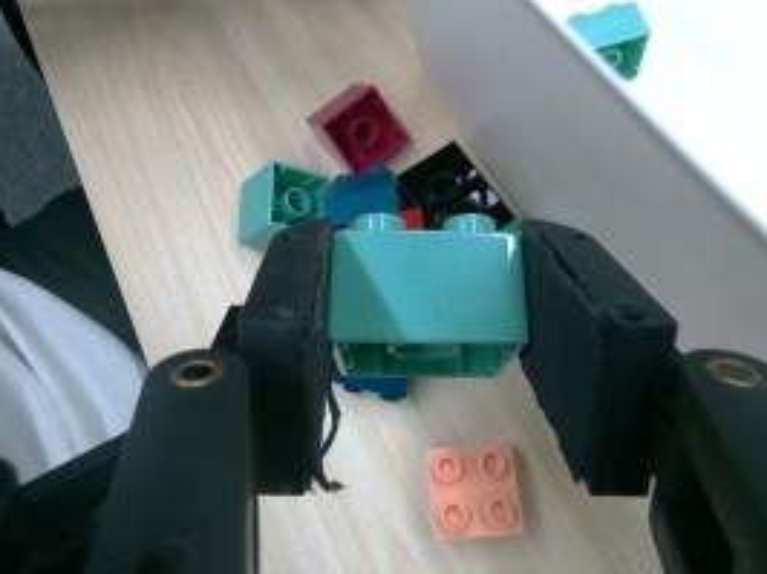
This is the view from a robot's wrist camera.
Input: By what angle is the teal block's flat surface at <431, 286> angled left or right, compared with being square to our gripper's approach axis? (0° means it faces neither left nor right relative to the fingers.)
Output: 0 deg
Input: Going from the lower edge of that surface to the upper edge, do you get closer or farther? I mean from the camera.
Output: farther
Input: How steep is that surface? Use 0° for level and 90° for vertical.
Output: 11 deg
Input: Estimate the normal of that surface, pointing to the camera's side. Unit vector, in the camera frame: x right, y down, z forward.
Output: x=0.03, y=-0.23, z=-0.97
